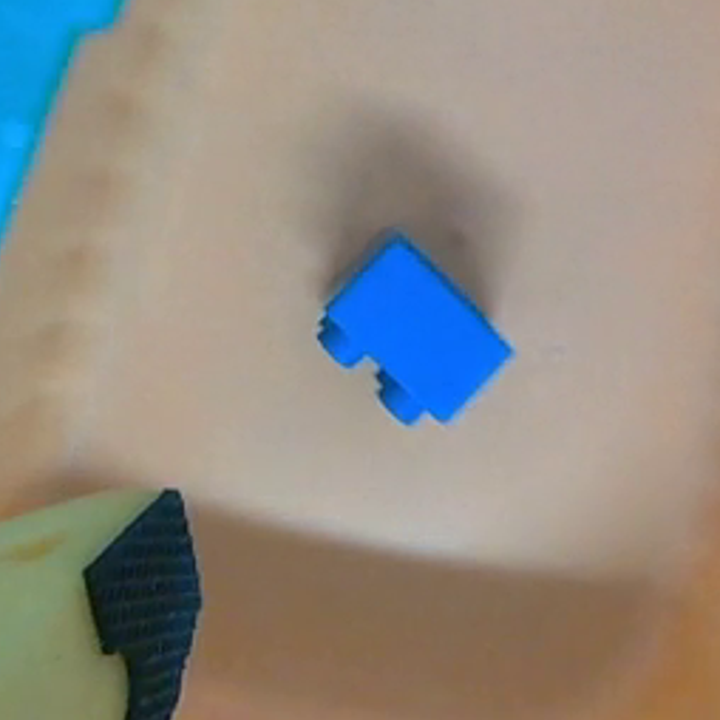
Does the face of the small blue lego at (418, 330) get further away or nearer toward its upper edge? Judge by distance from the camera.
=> Nearer
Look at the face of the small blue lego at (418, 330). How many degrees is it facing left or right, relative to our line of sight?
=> 4 degrees right
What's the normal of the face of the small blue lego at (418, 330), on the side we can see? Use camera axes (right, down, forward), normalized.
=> (0.01, 0.20, -0.98)
